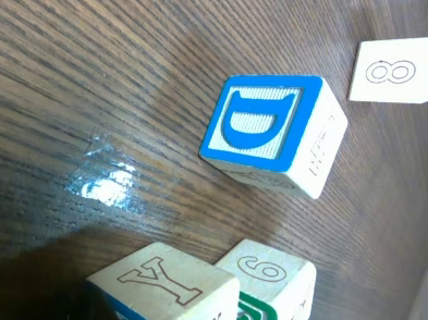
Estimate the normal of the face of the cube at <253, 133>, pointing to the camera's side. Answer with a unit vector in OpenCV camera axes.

(-0.47, -0.32, -0.82)

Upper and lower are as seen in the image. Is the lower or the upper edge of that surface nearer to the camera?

The lower edge.

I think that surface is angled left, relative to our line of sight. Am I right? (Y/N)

Y

